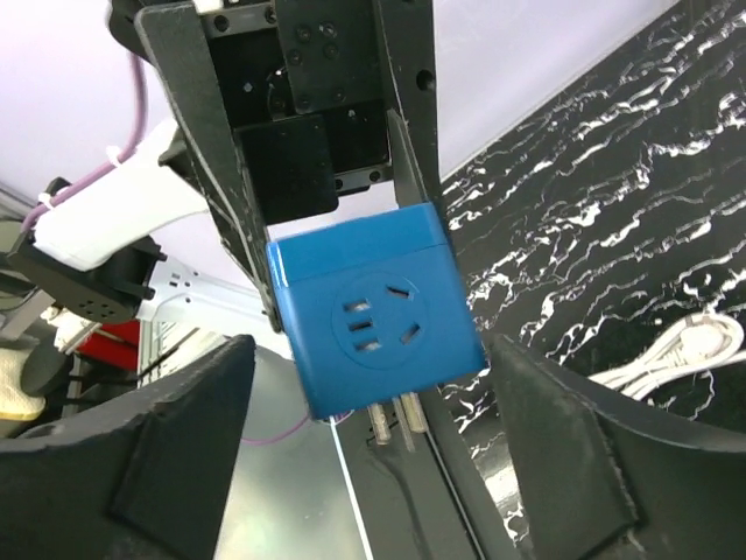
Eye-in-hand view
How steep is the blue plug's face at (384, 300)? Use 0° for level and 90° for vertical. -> 42°
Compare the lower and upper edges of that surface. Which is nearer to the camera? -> Lower
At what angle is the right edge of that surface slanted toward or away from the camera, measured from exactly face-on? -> 7° away
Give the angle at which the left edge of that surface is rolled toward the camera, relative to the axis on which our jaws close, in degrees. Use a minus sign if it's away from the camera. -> 6
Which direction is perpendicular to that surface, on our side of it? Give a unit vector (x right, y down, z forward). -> (0.09, -0.27, -0.96)
